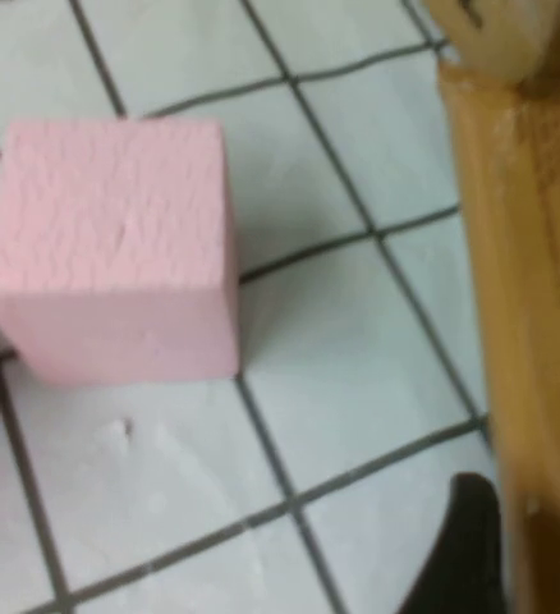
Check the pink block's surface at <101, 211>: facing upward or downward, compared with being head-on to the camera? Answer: up
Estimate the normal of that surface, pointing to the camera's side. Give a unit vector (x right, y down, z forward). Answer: [0.00, -0.50, -0.87]
